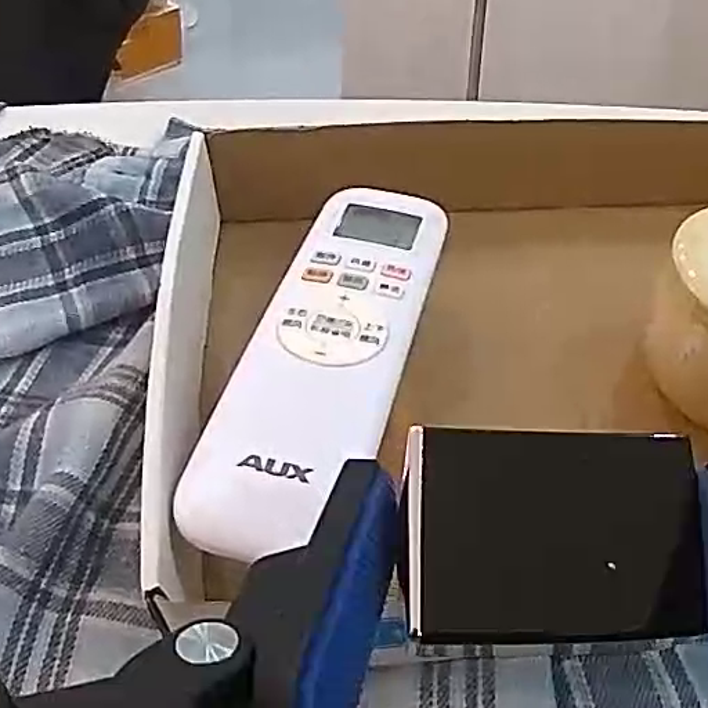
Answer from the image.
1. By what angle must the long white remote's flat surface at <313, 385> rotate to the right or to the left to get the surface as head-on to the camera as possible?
0 deg
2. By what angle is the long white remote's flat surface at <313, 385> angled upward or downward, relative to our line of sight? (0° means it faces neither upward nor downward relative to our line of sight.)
45 deg upward
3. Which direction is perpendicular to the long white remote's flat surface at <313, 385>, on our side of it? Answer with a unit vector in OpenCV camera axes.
(0.04, -0.74, -0.67)
